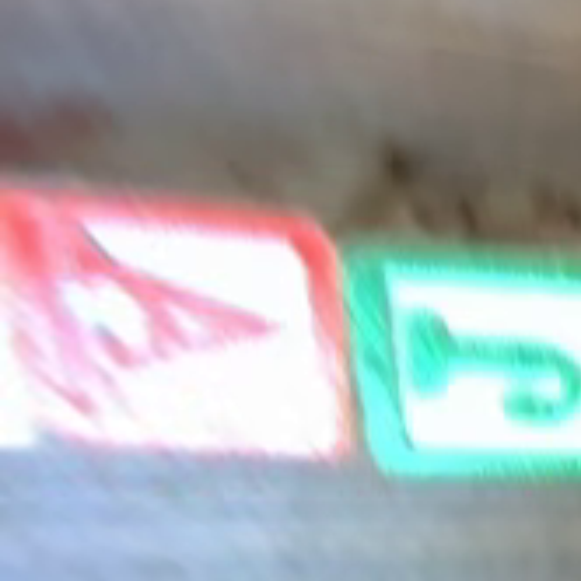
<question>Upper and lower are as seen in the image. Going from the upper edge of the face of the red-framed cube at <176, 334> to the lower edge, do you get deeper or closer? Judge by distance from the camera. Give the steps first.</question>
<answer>Normal (right, down, forward): (-0.27, 0.39, -0.88)
Result: Deeper.</answer>
